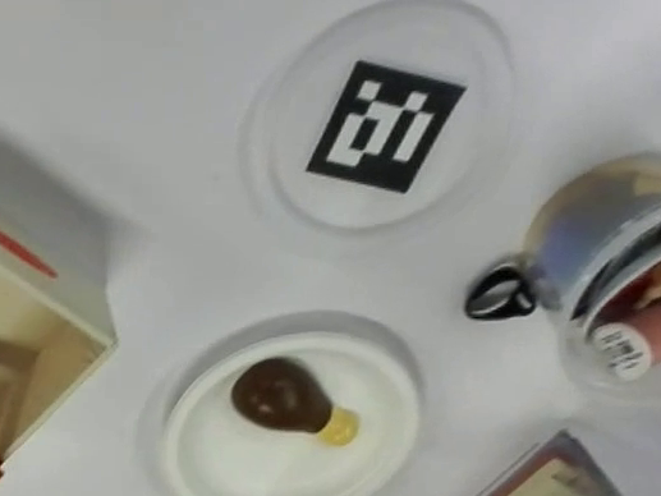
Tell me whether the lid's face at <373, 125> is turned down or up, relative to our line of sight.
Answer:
down
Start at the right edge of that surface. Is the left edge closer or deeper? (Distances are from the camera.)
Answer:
closer
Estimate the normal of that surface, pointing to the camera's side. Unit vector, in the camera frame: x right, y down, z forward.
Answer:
[0.28, 0.47, -0.84]
